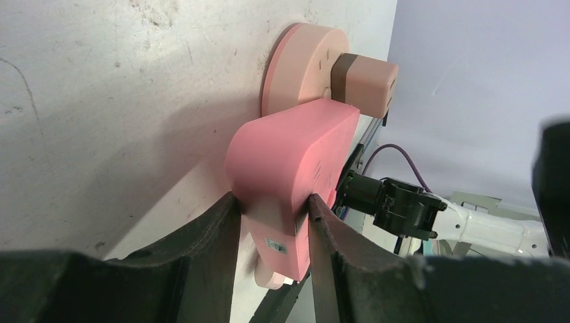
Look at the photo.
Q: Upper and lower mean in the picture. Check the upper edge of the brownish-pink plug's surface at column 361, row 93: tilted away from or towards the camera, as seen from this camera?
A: towards
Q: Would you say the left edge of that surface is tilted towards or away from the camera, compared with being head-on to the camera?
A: away
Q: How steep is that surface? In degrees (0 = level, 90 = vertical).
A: 87°
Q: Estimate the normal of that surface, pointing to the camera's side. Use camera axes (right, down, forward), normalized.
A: (-0.44, 0.66, -0.62)
